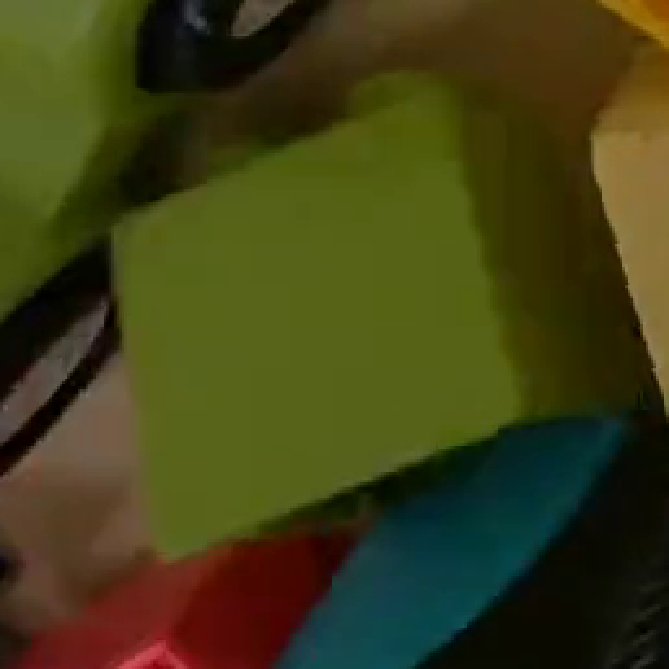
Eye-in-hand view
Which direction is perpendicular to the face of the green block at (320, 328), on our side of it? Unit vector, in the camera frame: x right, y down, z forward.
(-0.52, 0.03, -0.85)
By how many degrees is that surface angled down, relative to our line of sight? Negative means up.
2
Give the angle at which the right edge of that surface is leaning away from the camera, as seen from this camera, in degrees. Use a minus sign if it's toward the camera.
-32
